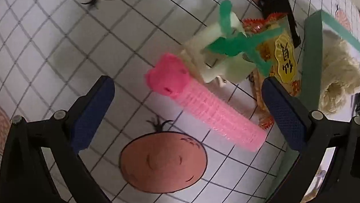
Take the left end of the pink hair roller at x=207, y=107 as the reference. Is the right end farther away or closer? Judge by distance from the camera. farther away
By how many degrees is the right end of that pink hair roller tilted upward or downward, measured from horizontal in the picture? down by 38 degrees
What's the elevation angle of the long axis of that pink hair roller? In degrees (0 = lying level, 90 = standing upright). 5 degrees
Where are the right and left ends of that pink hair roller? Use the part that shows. x=261, y=145 and x=155, y=63
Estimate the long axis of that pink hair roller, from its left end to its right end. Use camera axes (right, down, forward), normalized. (0.75, 0.61, 0.26)
